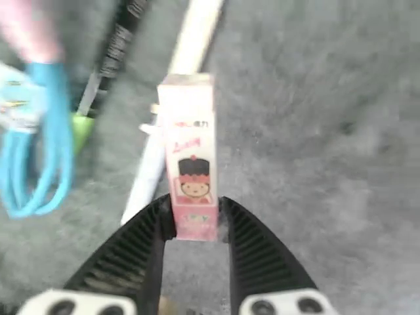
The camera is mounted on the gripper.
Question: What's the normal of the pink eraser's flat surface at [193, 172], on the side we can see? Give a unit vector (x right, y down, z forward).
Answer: [-0.04, 0.56, -0.83]

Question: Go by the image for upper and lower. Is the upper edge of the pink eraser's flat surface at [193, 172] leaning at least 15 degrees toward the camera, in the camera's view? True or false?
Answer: true

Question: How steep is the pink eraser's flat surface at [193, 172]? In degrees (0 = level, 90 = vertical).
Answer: 9 degrees

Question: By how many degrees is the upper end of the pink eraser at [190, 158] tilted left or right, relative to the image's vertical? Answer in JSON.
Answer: {"direction": "left", "degrees": 5}

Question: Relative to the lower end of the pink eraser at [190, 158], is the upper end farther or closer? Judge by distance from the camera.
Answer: closer

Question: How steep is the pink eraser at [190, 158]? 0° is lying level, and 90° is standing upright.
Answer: 9 degrees

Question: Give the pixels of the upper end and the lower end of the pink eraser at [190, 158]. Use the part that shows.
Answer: [183, 73] and [197, 242]

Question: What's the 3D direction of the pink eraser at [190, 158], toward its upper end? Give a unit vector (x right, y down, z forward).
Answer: [-0.03, -0.83, -0.56]

